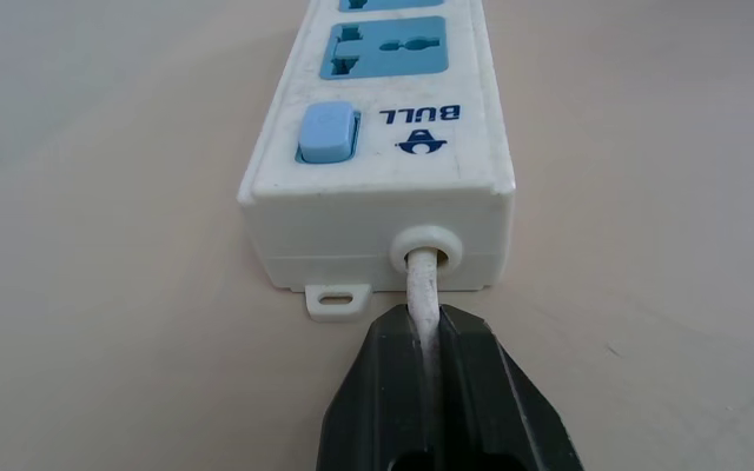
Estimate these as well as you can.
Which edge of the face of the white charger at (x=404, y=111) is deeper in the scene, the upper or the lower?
Upper

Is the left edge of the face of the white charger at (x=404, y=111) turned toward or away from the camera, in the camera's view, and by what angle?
Away by 6 degrees

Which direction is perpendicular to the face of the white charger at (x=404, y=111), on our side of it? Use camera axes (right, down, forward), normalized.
x=-0.10, y=-0.68, z=-0.72

